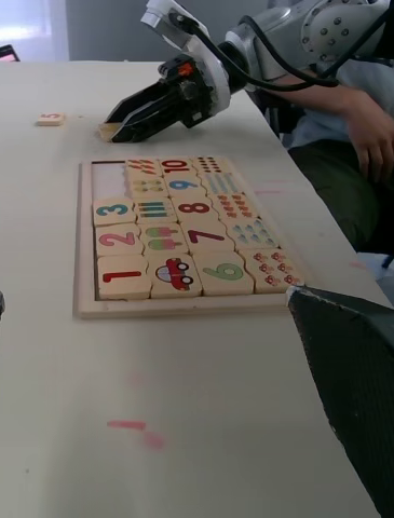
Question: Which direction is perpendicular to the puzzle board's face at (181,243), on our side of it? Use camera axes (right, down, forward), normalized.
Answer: x=0.11, y=-0.81, z=-0.57

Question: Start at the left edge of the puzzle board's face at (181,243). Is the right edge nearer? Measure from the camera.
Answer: no

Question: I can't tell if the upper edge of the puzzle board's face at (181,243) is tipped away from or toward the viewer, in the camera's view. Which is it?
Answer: away

